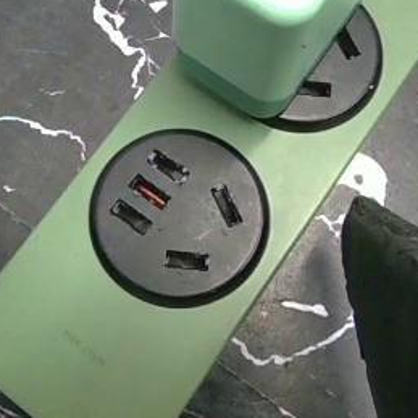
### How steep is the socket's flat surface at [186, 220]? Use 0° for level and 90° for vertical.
0 degrees

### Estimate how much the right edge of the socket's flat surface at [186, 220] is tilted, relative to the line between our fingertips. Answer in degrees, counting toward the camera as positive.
1

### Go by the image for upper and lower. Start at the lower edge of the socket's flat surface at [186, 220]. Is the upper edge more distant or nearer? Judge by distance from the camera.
More distant

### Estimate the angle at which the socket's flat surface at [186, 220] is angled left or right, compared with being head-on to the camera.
1 degree right

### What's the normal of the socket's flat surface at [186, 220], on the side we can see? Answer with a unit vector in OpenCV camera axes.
(0.04, -0.19, -0.98)

